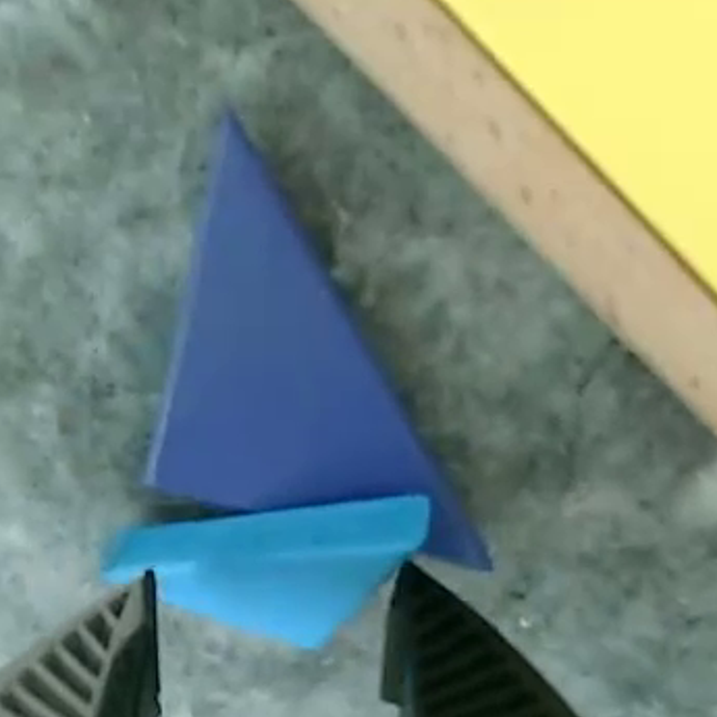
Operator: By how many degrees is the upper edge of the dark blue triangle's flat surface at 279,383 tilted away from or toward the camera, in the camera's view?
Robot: 14 degrees toward.
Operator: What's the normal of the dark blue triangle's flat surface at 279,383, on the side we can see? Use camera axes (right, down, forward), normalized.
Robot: (0.00, 0.21, -0.98)
